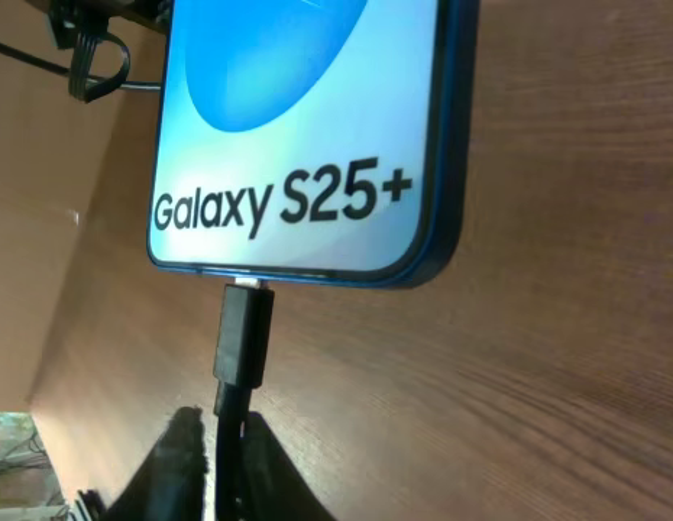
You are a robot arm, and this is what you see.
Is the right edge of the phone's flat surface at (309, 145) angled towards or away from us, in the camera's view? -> Towards us.
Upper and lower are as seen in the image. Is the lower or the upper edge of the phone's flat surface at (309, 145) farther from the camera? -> The upper edge.
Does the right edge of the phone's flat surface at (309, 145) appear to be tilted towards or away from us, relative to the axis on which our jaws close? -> Towards us.
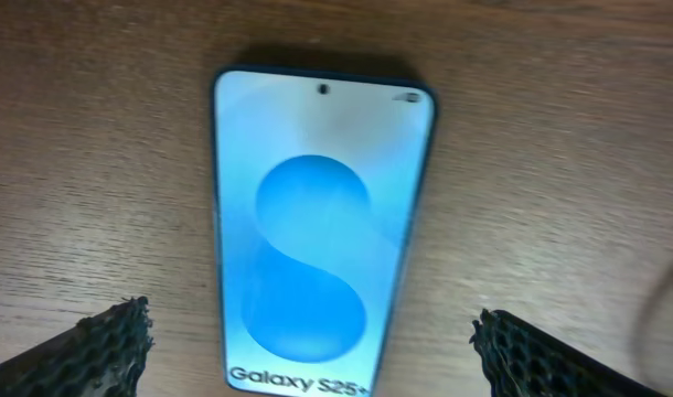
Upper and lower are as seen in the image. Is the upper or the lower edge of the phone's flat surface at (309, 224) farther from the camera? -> The lower edge.
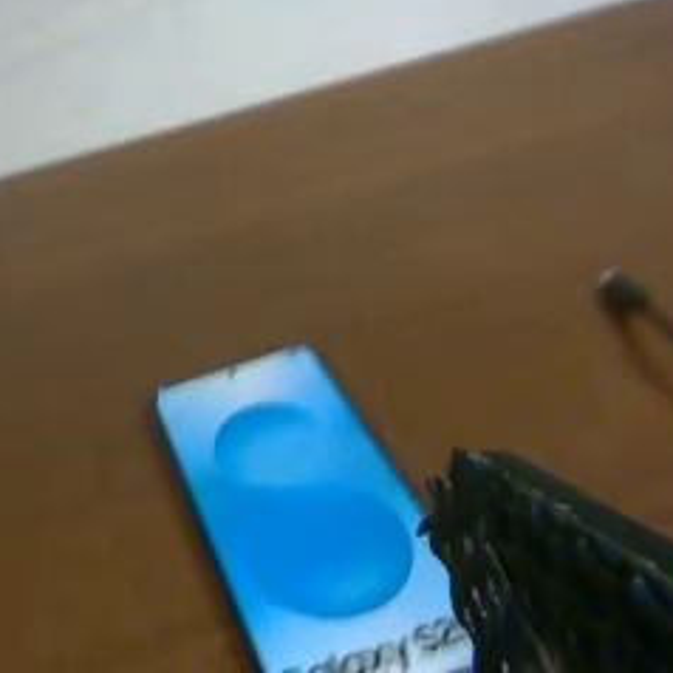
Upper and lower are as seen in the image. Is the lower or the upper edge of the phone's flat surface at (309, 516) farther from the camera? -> The upper edge.
